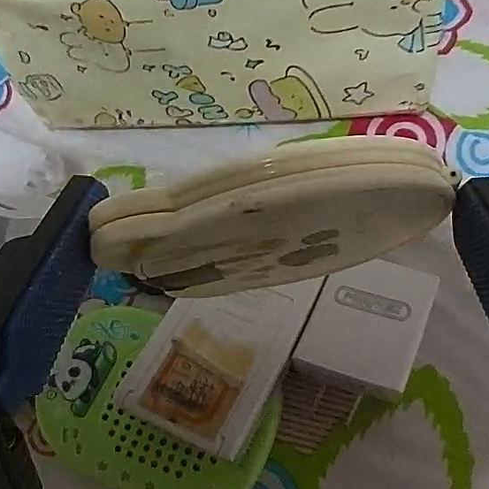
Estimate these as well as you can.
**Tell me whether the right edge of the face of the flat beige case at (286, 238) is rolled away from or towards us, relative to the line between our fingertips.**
away from us

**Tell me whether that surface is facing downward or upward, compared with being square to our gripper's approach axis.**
downward

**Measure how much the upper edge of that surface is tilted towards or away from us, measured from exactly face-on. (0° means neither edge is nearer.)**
towards us by 64 deg

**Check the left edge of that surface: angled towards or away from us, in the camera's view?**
towards us

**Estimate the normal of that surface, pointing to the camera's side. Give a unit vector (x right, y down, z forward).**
x=0.15, y=0.89, z=-0.43

